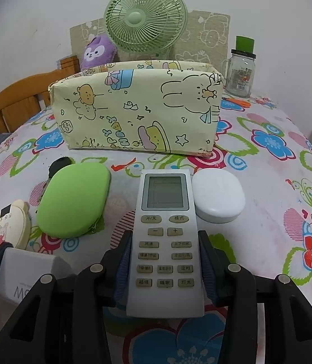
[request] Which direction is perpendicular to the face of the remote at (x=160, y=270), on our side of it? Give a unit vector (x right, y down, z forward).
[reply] (-0.11, -0.67, -0.74)
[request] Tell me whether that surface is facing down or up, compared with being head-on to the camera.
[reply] Up.
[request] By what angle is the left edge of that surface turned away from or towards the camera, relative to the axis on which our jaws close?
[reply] Away by 4 degrees.
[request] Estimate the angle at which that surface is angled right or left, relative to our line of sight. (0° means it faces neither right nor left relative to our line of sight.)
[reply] Left by 6 degrees.
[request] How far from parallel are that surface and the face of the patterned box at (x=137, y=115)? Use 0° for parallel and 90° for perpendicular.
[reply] 88 degrees.
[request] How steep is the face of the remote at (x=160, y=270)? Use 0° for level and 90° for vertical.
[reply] 5 degrees.
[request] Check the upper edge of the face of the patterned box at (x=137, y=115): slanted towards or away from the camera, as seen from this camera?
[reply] Towards.
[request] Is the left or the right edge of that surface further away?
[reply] Left.
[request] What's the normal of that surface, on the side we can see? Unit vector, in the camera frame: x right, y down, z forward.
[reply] (-0.20, 0.71, -0.68)
